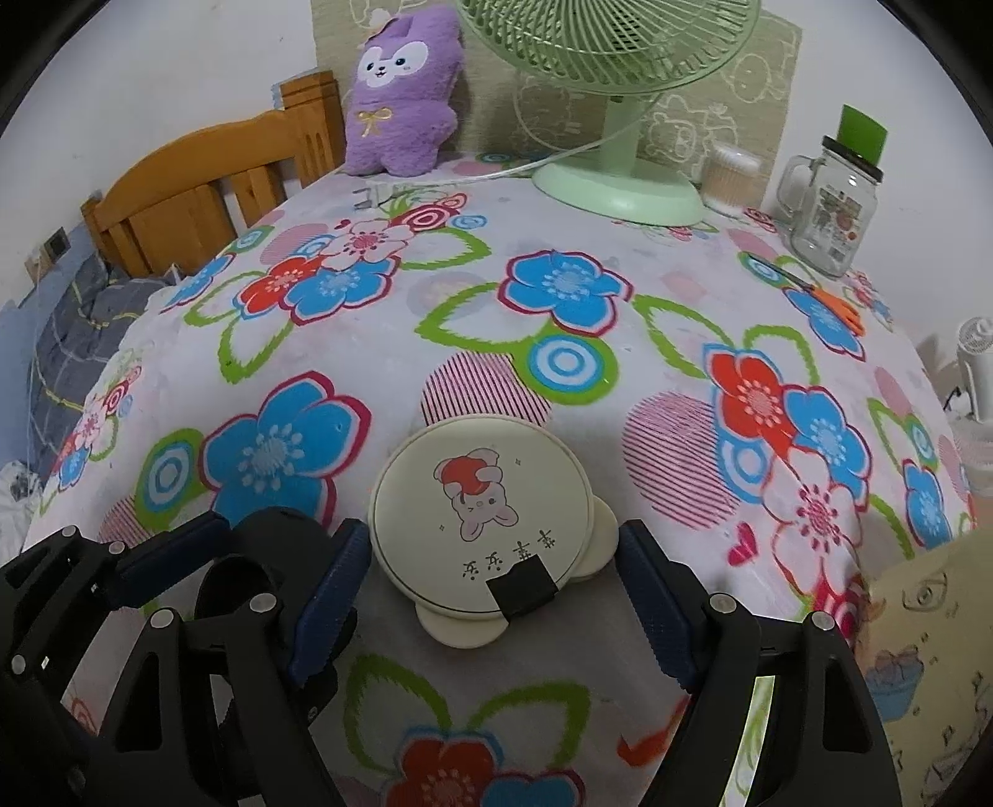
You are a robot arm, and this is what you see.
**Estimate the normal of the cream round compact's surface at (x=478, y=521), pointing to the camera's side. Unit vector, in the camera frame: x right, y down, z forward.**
[-0.05, -0.61, -0.79]

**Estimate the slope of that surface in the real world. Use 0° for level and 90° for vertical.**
3°

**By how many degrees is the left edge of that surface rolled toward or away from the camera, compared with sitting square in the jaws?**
3° away from the camera

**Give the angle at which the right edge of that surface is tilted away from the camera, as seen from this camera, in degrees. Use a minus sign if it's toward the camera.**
-5

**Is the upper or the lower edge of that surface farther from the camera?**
the upper edge

